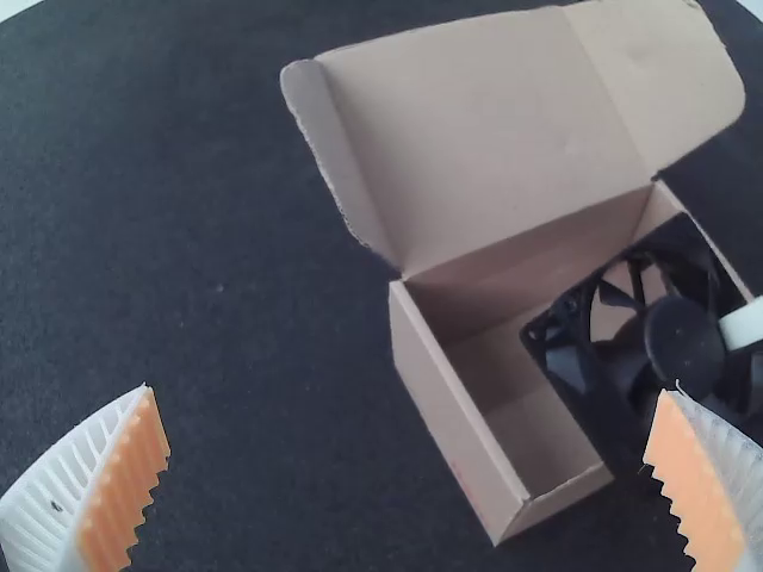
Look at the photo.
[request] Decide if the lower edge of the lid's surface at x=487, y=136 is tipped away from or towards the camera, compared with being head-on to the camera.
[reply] towards
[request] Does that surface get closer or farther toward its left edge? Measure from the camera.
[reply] closer
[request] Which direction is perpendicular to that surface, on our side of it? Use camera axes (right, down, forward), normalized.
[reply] [0.18, -0.16, -0.97]
